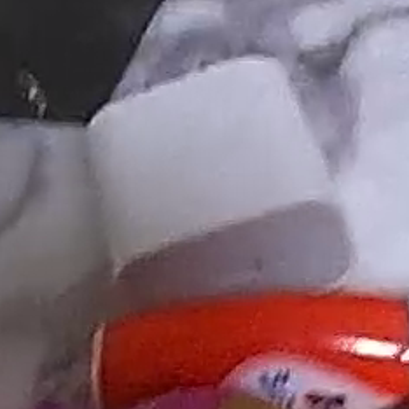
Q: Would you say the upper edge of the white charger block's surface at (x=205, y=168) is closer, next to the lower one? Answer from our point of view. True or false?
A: false
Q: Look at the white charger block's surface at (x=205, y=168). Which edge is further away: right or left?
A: left
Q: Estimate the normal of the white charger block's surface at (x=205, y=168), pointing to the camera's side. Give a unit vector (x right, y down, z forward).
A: [-0.28, -0.63, -0.73]
